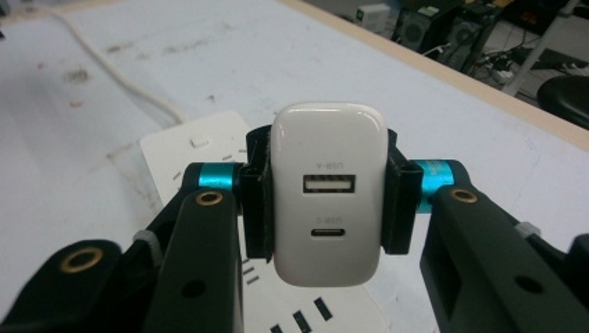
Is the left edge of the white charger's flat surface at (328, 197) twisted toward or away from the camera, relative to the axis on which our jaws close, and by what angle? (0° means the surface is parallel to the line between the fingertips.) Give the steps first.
Normal (right, down, forward): (-0.02, 0.20, -0.98)
Line between the fingertips: (1.00, 0.01, 0.01)
Result: away from the camera by 2°
